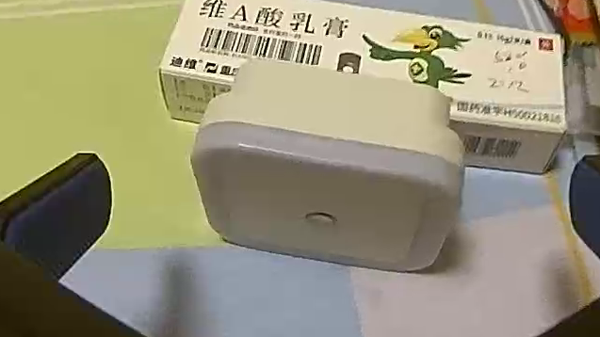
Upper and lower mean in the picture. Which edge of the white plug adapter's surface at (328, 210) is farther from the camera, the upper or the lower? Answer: Lower
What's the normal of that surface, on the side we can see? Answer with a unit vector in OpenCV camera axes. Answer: x=-0.18, y=0.86, z=-0.48
